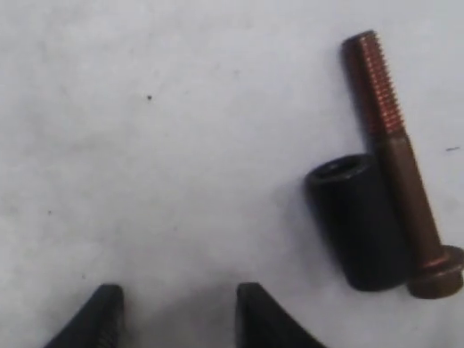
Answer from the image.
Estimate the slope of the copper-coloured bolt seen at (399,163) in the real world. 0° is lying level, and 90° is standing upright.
7 deg
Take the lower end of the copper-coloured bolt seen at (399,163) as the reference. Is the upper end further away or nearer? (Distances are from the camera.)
nearer
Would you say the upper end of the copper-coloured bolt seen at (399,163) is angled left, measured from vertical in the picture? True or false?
true
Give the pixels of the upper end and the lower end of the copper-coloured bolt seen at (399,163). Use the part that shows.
(356,36) and (444,297)
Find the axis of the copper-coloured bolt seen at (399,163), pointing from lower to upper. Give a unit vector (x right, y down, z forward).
(-0.35, -0.93, -0.10)
